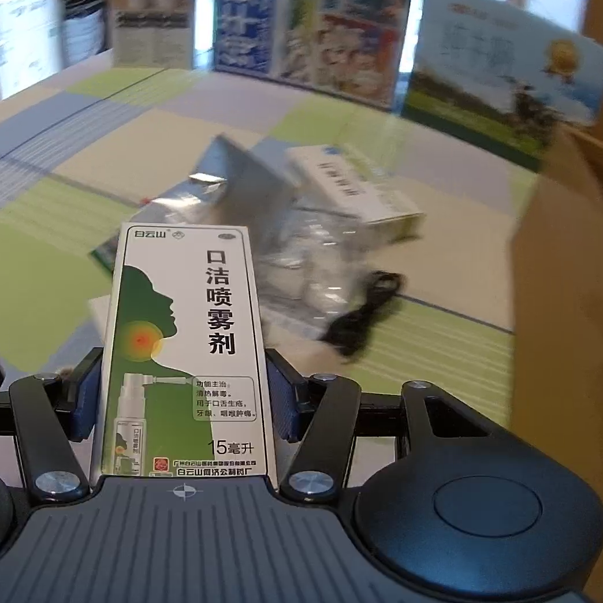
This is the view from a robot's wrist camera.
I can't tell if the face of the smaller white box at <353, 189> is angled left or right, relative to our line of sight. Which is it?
right
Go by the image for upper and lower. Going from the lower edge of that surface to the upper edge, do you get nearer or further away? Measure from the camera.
further away
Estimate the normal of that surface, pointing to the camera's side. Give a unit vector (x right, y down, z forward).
x=0.18, y=-0.67, z=-0.72
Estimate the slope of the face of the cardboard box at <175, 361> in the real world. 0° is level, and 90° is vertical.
3°
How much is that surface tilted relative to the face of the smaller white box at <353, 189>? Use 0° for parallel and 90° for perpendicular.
4°
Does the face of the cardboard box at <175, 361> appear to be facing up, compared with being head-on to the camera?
yes
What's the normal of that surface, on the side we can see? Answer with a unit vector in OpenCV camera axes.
x=0.21, y=-0.62, z=-0.75
